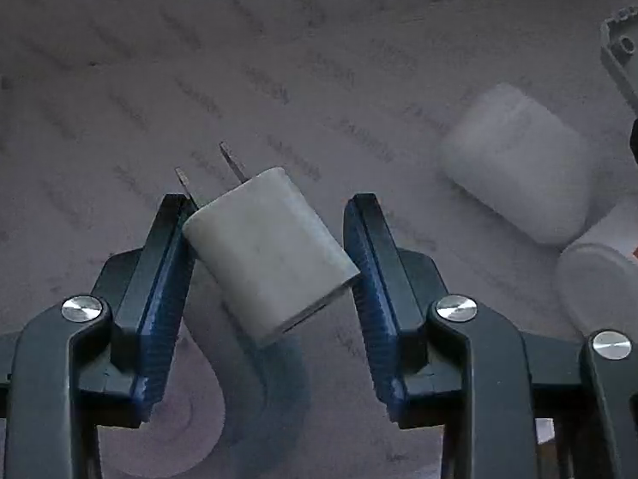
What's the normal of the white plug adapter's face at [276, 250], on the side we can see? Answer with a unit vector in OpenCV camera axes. [0.07, -0.31, -0.95]
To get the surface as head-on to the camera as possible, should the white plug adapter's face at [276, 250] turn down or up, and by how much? turn it down by 17 degrees
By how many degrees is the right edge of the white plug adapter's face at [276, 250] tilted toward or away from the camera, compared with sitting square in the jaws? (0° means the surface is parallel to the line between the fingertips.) toward by 1 degree
